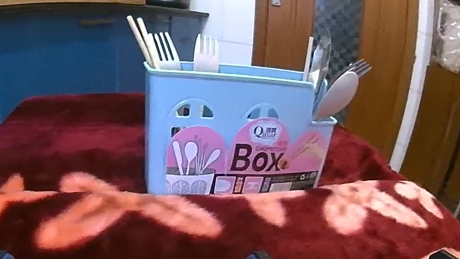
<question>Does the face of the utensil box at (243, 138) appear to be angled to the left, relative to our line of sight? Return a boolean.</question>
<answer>false</answer>
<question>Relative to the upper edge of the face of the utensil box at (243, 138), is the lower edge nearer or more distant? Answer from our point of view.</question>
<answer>more distant</answer>
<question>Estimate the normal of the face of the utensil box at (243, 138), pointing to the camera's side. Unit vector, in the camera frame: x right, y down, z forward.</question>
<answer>x=0.31, y=0.36, z=-0.88</answer>
